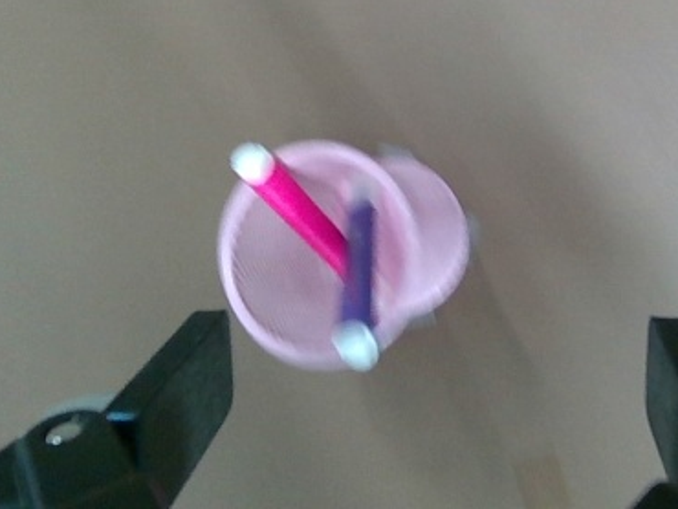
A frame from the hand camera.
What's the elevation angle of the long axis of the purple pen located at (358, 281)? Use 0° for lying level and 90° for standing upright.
38°

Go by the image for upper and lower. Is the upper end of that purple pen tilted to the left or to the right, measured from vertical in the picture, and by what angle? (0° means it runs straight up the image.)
3° right

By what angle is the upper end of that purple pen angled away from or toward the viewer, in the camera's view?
34° away

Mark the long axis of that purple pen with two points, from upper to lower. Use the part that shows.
(363, 196) and (354, 371)

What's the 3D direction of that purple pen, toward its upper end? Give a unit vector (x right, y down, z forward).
(0.04, -0.81, 0.58)

